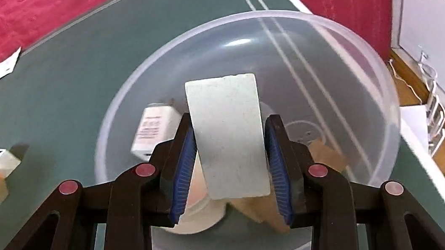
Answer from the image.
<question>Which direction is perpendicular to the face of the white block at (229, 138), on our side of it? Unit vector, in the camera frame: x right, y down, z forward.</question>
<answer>x=-0.09, y=0.36, z=-0.93</answer>
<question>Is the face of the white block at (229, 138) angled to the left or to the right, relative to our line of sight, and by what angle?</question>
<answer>to the left by 4 degrees</answer>
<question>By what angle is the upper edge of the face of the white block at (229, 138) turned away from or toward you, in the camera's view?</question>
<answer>toward me by 24 degrees</answer>
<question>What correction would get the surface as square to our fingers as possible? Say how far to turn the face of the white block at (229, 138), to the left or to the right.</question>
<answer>turn it to the right by 4 degrees</answer>
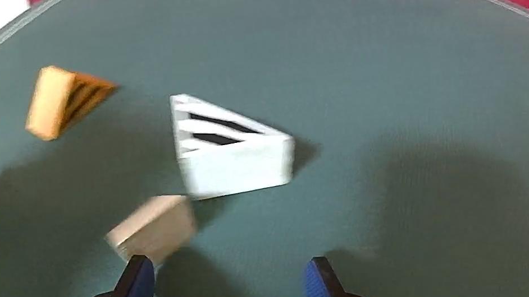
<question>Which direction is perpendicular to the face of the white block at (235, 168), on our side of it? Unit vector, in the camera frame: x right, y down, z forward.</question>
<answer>x=0.23, y=0.72, z=-0.66</answer>
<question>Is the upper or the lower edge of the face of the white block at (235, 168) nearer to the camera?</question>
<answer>the upper edge</answer>
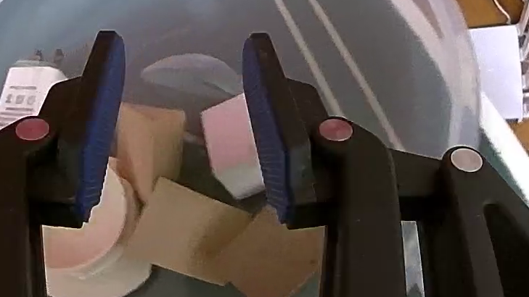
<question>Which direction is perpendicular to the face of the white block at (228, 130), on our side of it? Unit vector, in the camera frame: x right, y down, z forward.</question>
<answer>x=-0.27, y=-0.60, z=-0.75</answer>
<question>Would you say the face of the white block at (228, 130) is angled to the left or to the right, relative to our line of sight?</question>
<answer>to the left</answer>
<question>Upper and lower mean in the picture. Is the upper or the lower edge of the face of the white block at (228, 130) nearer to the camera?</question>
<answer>the lower edge</answer>
